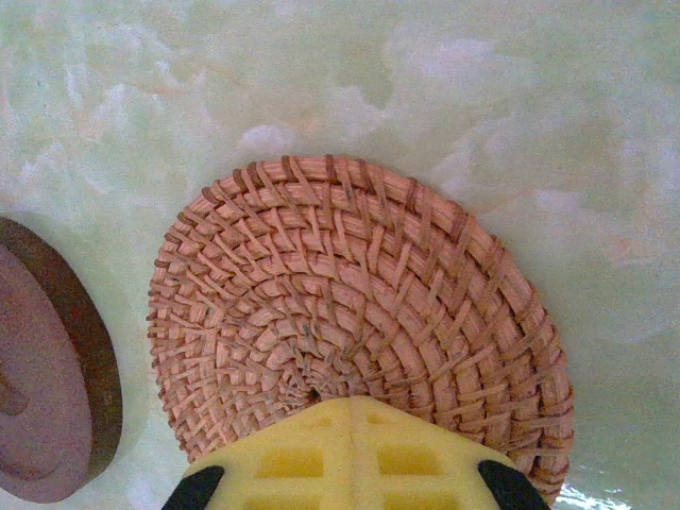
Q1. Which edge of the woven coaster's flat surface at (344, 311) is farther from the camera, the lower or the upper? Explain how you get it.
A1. Normal (right, down, forward): [-0.40, 0.19, -0.90]
Result: The lower edge

